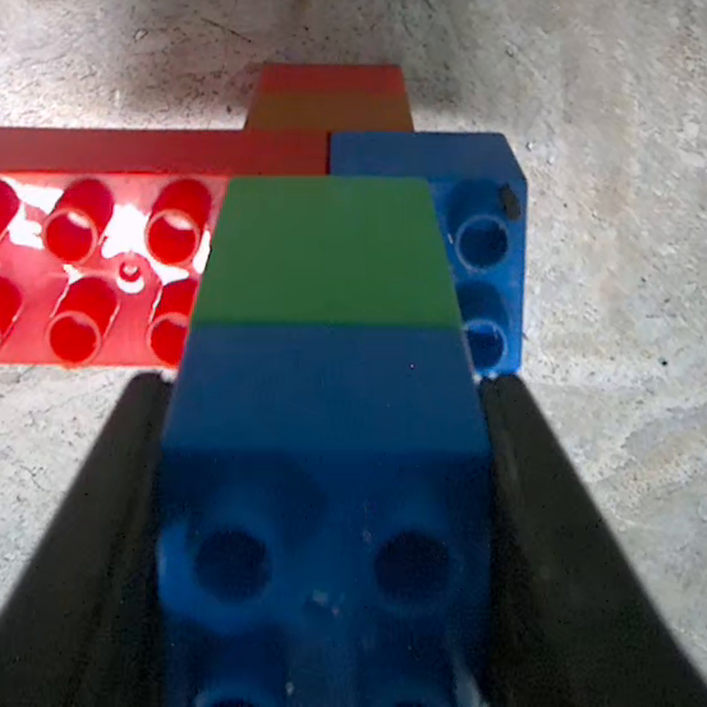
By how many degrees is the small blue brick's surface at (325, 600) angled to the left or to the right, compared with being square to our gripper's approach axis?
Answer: 1° right
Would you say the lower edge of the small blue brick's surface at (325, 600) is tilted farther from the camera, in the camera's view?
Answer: Yep
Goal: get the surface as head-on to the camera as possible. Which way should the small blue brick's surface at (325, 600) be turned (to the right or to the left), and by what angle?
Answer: Turn it 2° left
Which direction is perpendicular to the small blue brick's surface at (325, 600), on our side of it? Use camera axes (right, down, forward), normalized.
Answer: x=0.07, y=0.41, z=-0.91
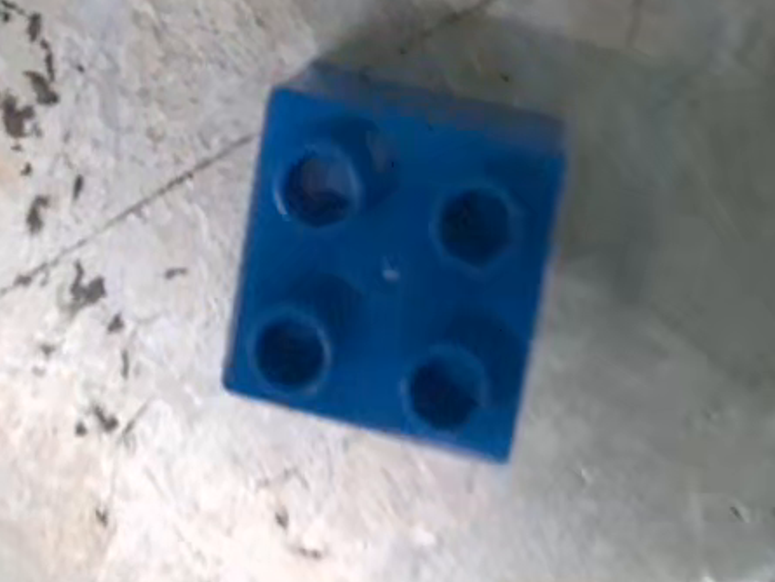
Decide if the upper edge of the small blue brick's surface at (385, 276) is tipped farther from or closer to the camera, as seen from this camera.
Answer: Closer
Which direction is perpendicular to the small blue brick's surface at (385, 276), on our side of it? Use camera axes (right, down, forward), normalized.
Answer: x=-0.09, y=0.27, z=-0.96
